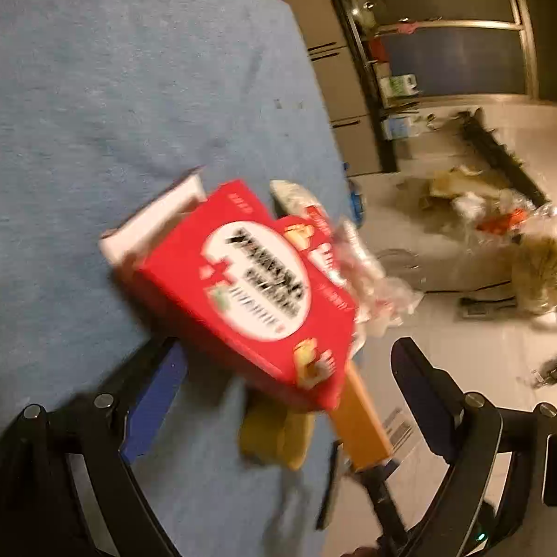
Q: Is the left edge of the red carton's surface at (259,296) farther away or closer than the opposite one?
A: closer
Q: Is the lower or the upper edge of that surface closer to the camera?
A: lower
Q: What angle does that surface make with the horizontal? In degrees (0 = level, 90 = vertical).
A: 30 degrees
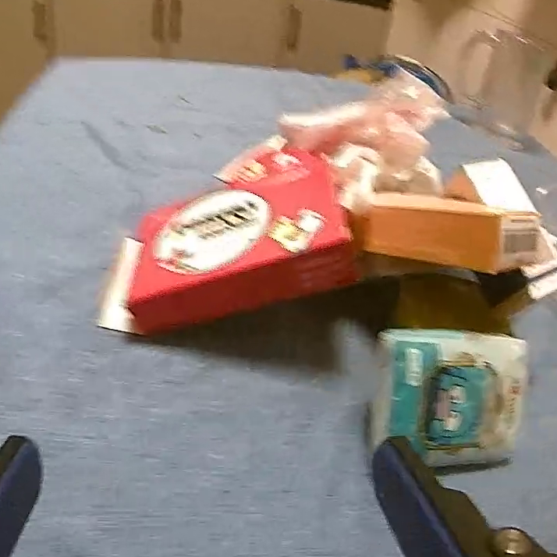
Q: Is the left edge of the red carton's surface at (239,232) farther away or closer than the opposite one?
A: farther away
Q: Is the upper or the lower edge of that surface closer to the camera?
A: lower
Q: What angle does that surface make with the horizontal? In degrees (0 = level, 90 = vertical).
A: 31 degrees
